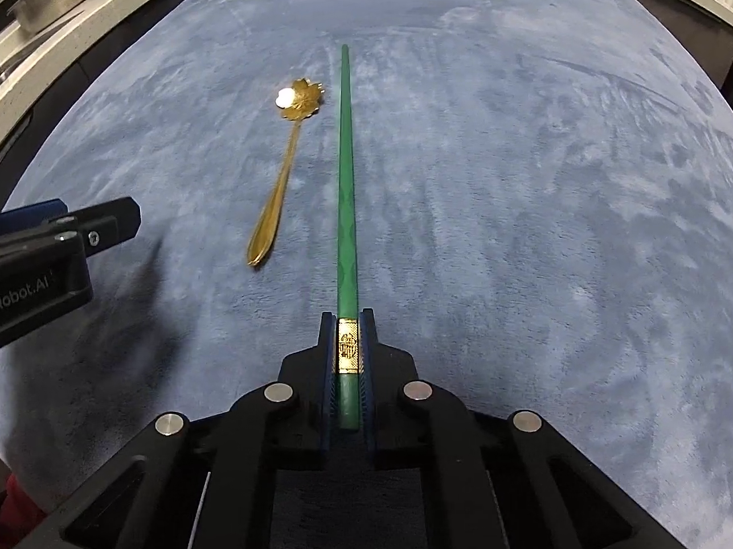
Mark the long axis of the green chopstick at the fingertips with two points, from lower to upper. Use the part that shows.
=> (348, 429) and (344, 44)
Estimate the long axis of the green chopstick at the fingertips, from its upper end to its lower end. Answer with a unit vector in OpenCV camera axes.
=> [0.04, 0.89, -0.46]
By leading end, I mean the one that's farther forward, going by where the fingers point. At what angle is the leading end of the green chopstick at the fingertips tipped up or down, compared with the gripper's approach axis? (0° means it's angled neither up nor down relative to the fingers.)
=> 41° up.
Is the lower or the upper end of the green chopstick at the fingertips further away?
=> Upper.
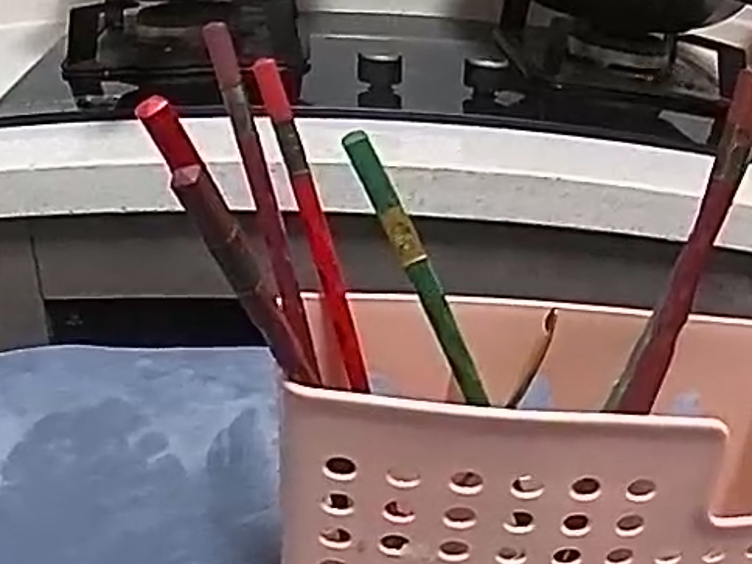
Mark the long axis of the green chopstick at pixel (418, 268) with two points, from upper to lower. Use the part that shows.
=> (349, 132) and (481, 408)
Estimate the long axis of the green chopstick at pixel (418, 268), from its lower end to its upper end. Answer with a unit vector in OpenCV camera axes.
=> [-0.40, -0.81, -0.43]
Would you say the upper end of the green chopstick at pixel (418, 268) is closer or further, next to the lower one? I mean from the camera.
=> Closer.
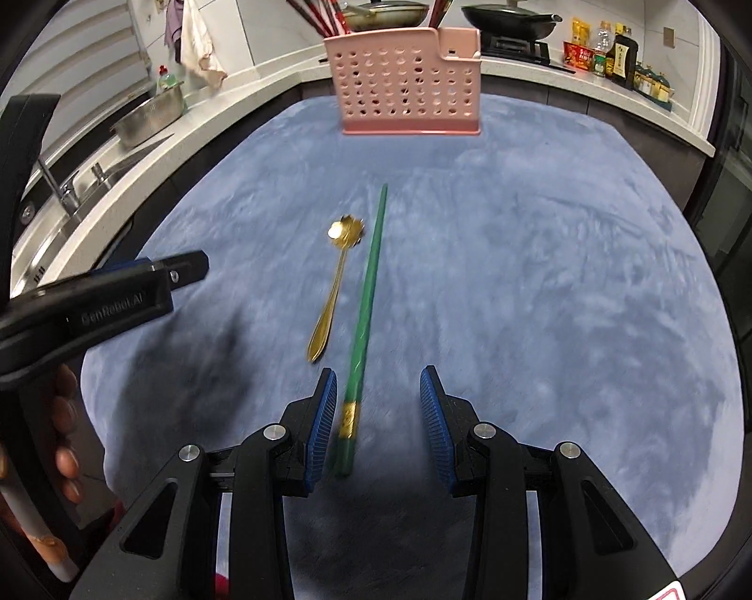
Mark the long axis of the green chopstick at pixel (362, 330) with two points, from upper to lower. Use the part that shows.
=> (385, 184) and (342, 476)
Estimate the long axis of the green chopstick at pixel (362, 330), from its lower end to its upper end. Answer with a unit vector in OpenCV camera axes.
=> [0.11, -0.81, 0.57]
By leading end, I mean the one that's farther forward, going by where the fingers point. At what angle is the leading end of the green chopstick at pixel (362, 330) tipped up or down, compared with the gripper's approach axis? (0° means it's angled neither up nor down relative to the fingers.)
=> 41° up.
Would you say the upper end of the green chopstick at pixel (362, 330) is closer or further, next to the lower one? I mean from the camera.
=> Further.
